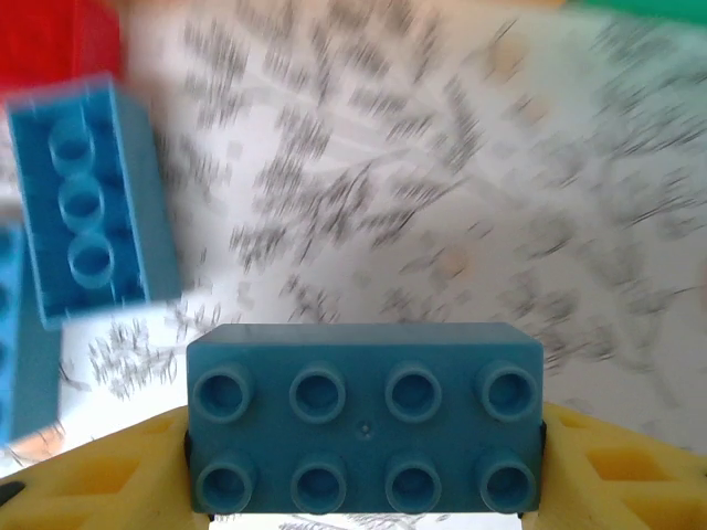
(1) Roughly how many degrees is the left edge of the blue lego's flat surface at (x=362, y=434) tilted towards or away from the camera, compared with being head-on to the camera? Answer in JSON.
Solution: {"direction": "towards", "degrees": 2}
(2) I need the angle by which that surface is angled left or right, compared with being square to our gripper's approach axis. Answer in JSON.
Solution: {"direction": "right", "degrees": 1}
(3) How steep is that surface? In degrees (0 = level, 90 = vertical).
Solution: 5°
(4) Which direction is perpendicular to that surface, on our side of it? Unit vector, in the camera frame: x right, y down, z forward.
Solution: x=0.01, y=0.00, z=-1.00
